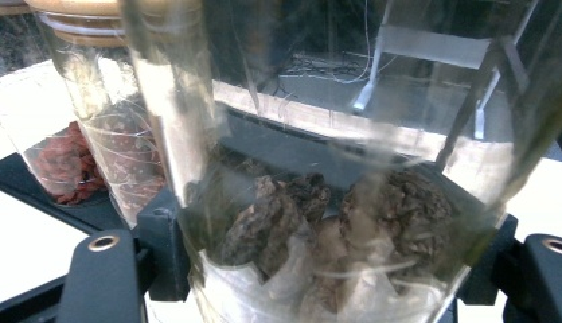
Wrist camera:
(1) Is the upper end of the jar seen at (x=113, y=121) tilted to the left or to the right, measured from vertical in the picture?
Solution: left
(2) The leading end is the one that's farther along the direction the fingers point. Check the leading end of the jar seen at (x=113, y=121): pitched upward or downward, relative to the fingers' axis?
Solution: down
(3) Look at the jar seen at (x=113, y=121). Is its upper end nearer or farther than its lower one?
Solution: nearer
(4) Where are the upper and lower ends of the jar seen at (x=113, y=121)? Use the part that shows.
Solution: (x=75, y=0) and (x=146, y=222)
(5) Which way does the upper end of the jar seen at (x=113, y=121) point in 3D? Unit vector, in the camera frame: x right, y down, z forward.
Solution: (0.03, -0.83, -0.56)
